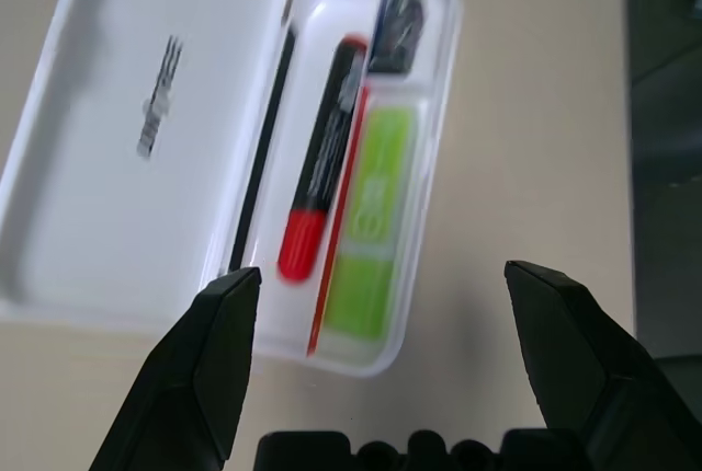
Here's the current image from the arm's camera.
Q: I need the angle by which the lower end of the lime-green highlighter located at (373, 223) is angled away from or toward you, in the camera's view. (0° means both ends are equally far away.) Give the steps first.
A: Ends: lower (352, 336); upper (395, 104)
Axis, upper to lower (right, down, forward): x=-0.19, y=0.96, z=-0.19
Result: 14° toward me
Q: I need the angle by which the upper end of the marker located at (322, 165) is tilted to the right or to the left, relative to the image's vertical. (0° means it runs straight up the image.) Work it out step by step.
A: Ends: upper (357, 36); lower (291, 281)
Result: 15° to the right
